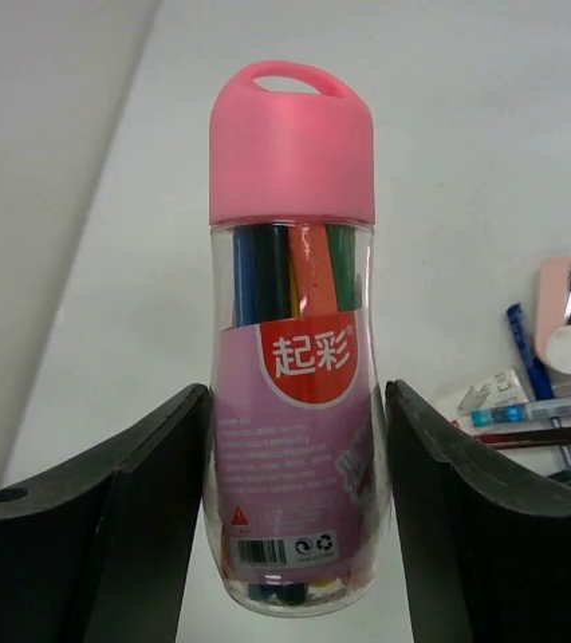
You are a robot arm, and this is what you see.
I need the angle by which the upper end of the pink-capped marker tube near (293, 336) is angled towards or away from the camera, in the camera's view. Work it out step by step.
Ends: upper (291, 62); lower (295, 616)
Axis, lower to upper (right, down, forward): [-0.01, -1.00, -0.05]
Result: towards the camera by 6°
